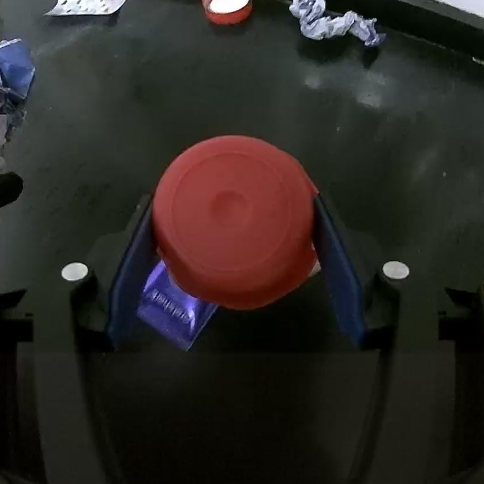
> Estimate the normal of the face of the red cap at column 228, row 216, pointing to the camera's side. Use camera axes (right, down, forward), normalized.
x=-0.03, y=-0.08, z=-1.00
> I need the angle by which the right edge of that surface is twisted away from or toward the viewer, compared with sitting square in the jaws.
3° toward the viewer
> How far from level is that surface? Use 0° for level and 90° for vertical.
7°
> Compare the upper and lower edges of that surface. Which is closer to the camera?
the lower edge
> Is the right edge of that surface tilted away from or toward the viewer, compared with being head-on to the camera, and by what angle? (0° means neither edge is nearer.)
4° toward the viewer
